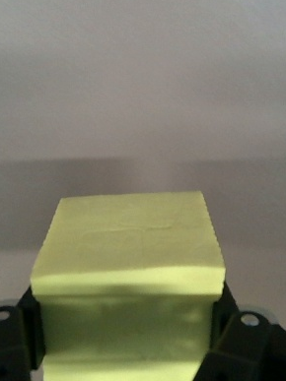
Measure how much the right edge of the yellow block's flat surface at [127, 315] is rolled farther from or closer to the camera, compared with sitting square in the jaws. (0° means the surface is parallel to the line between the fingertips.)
farther from the camera by 2°
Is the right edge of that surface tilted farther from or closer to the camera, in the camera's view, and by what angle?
closer to the camera by 2°
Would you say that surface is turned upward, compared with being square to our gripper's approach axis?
no
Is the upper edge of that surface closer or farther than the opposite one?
closer
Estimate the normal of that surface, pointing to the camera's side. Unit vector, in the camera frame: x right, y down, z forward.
x=0.01, y=0.44, z=-0.90
